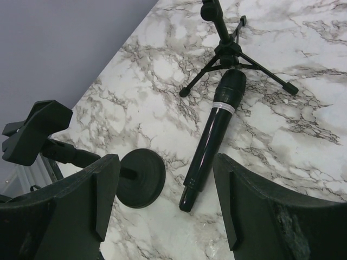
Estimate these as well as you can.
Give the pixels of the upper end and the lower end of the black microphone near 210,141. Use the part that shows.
239,70 and 182,210

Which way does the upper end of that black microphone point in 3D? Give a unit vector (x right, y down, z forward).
(0.39, -0.92, 0.10)

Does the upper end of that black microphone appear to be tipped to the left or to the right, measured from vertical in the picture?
to the right

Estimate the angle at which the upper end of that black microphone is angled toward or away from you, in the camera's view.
away from me by 7 degrees

